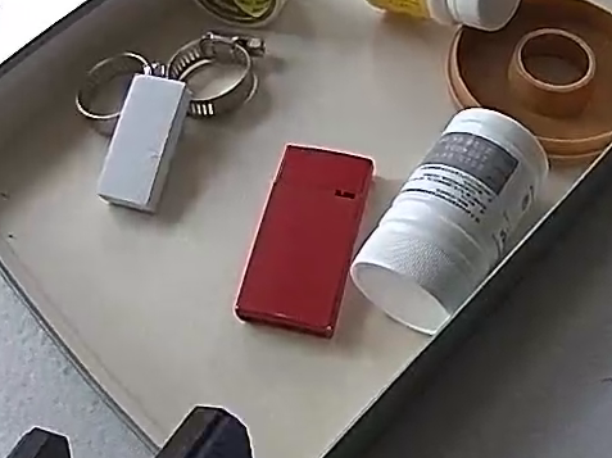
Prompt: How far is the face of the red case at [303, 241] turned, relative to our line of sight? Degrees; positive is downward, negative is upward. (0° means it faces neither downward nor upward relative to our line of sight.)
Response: -28

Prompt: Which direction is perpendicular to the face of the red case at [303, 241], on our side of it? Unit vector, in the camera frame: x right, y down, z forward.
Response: (-0.11, -0.48, -0.87)

